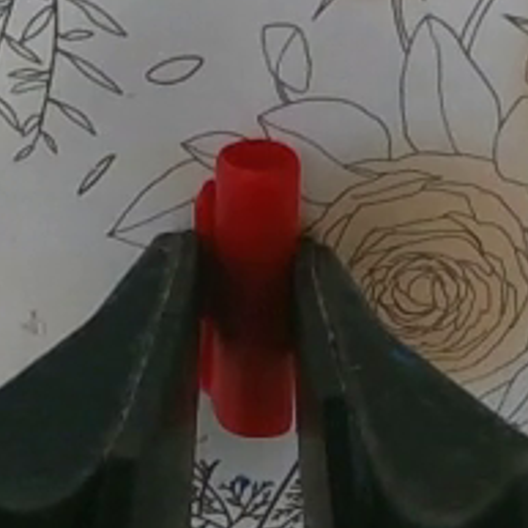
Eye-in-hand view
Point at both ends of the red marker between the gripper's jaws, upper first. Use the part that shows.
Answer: column 252, row 140 and column 246, row 436
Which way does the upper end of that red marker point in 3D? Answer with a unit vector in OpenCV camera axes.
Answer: (0.02, -0.91, -0.40)
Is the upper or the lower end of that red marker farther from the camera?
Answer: lower
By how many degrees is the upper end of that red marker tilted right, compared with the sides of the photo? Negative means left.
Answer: 1
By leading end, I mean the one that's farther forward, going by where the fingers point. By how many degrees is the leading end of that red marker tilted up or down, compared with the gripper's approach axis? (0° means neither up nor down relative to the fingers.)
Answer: 57 degrees up
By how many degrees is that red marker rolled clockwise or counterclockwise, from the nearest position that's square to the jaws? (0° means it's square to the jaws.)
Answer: 1 degree clockwise
